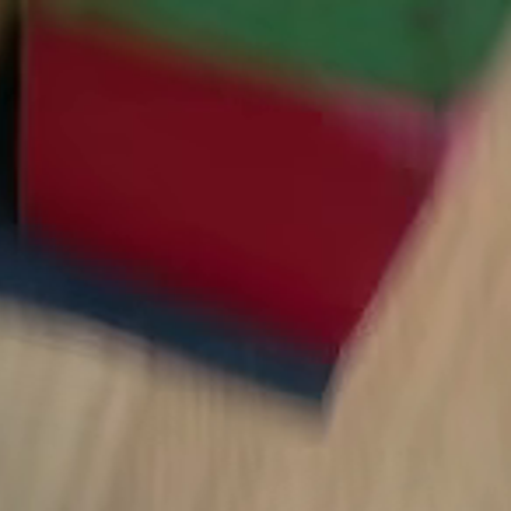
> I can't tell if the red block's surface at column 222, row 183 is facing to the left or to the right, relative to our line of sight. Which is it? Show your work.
Normal (right, down, forward): (-0.36, 0.76, -0.55)
Result: left
